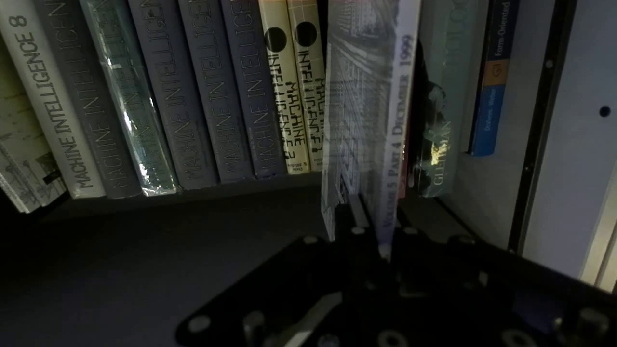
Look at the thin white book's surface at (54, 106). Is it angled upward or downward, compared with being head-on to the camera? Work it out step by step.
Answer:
Normal (right, down, forward): [0.05, 0.42, -0.91]
Result: Down
